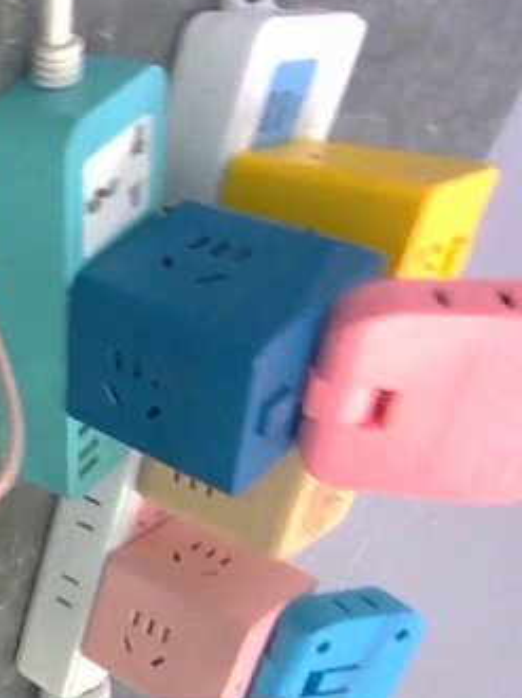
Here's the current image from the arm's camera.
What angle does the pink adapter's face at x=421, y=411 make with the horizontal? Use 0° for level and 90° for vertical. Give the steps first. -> Normal (right, down, forward): x=0.06, y=0.62, z=-0.79
Up: x=0.89, y=0.35, z=-0.30
Result: 60°.
